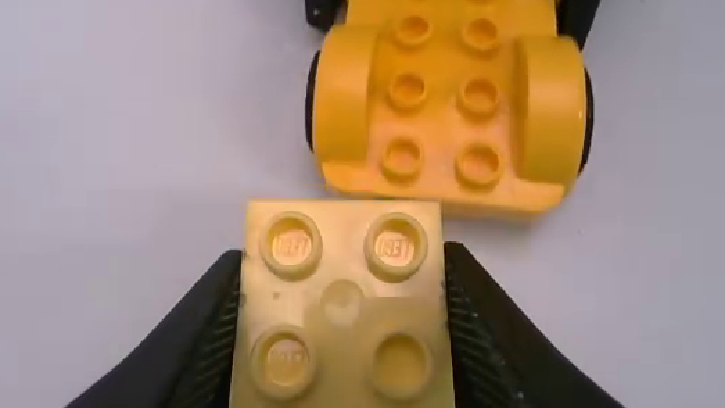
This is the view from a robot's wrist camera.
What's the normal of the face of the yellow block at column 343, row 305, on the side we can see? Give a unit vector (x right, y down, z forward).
[-0.02, -0.20, -0.98]
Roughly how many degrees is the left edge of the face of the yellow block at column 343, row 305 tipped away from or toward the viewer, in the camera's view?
away from the viewer by 3 degrees
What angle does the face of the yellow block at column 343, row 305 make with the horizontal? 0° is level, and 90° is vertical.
6 degrees
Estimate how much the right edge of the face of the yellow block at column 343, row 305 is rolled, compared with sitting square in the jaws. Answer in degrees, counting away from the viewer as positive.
-3
